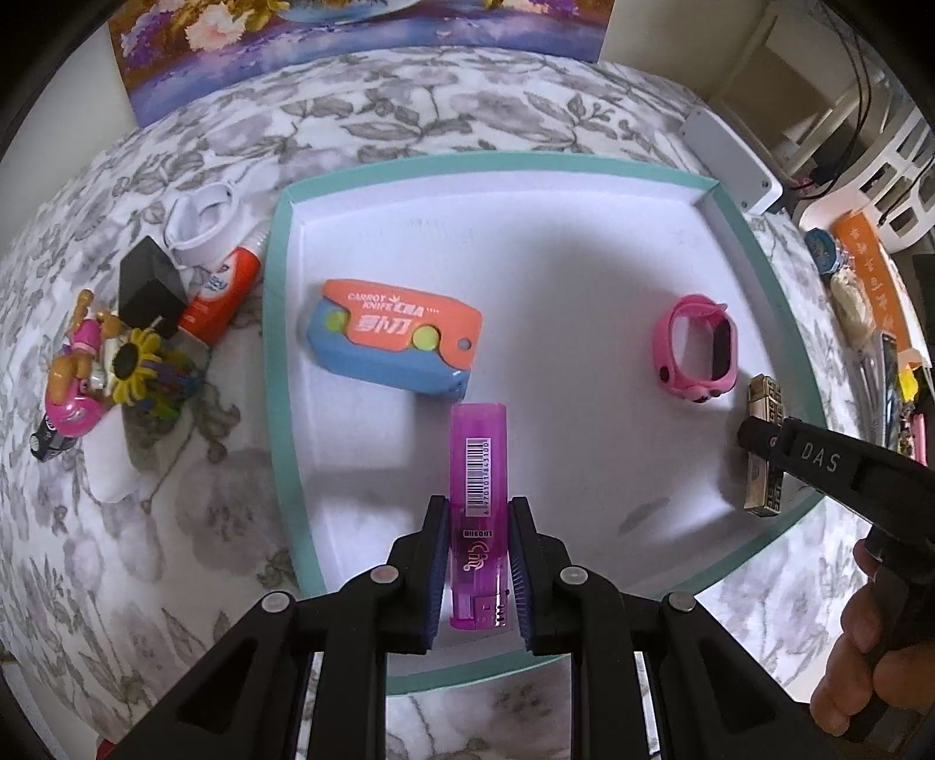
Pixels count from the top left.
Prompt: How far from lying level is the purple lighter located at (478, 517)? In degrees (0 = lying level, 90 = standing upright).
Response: 1 deg.

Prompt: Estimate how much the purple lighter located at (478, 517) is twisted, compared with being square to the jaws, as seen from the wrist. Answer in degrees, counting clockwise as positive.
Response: 0

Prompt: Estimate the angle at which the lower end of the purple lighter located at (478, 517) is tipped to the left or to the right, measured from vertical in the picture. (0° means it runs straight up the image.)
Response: 0 deg.

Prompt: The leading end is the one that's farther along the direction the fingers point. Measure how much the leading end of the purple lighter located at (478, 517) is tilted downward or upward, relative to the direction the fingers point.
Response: Up by 63 deg.

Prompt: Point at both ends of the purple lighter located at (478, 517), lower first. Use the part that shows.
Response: (478, 629) and (478, 403)

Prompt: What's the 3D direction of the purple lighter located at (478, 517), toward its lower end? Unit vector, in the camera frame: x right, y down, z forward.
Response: x=0.00, y=0.96, z=-0.29

